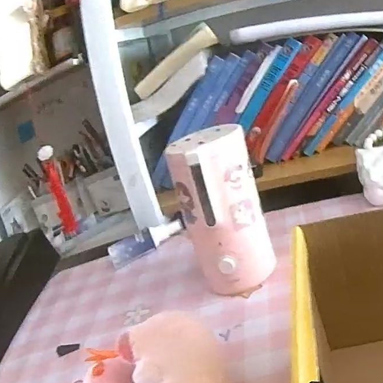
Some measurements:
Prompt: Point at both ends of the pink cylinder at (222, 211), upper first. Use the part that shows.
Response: (202, 130) and (247, 291)

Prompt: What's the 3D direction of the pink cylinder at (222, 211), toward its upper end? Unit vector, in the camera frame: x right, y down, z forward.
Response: x=-0.30, y=-0.91, z=-0.28

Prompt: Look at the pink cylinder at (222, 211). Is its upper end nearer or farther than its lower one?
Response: Nearer.

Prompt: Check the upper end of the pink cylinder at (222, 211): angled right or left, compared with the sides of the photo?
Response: Left.

